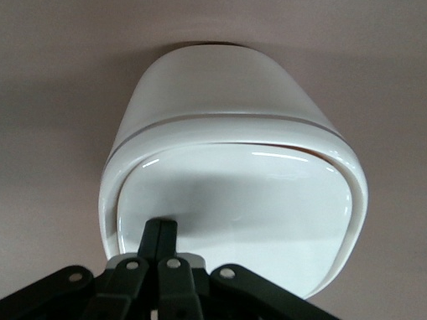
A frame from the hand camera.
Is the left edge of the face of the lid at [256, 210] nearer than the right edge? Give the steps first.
Normal (right, down, forward): x=0.08, y=0.58, z=-0.81
Result: yes

